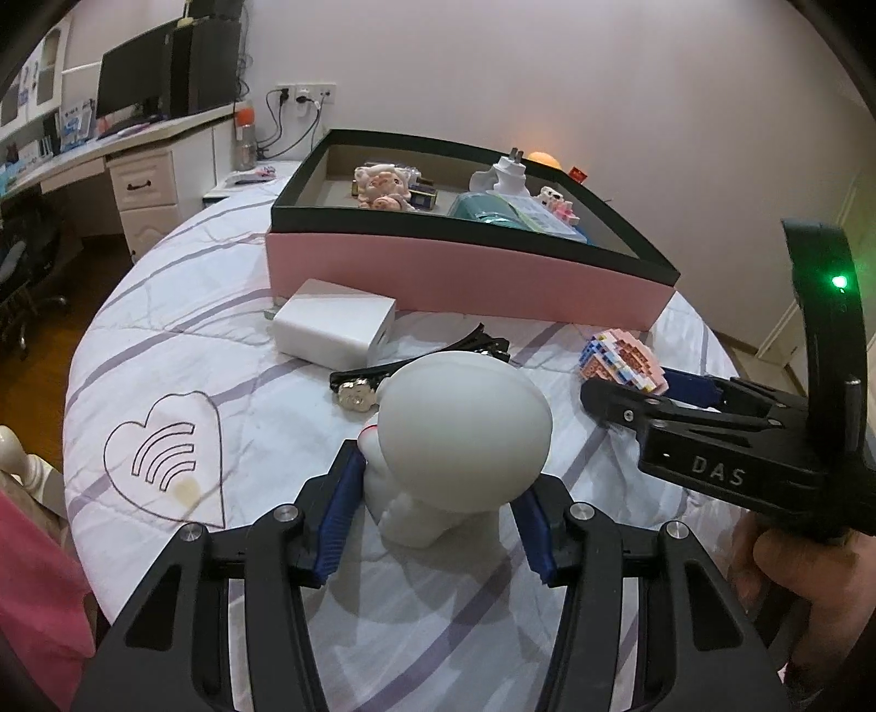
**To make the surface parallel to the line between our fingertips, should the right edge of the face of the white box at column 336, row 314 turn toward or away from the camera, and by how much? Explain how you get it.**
Normal (right, down, forward): (0.18, -0.67, -0.72)
Line between the fingertips: (1.00, 0.01, 0.04)
Result: Turn it toward the camera by 8 degrees.

